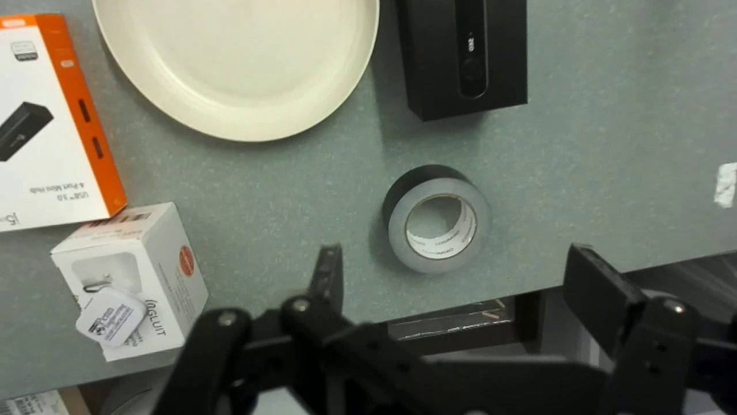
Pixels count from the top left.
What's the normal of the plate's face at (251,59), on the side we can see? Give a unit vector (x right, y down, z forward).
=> [0.10, 0.39, -0.92]
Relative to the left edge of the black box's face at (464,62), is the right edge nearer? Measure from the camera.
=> no
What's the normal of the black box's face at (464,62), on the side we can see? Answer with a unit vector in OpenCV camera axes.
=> [0.08, 0.37, -0.92]
